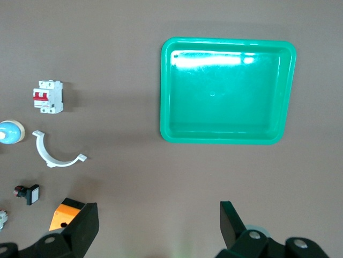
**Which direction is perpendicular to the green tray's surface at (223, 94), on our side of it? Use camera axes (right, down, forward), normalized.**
(0.01, 0.25, -0.97)

